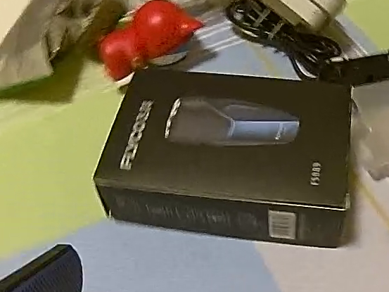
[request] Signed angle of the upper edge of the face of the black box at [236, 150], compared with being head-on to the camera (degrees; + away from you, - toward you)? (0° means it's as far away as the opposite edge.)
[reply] 34
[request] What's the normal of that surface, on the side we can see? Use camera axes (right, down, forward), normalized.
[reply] [-0.15, -0.57, -0.81]
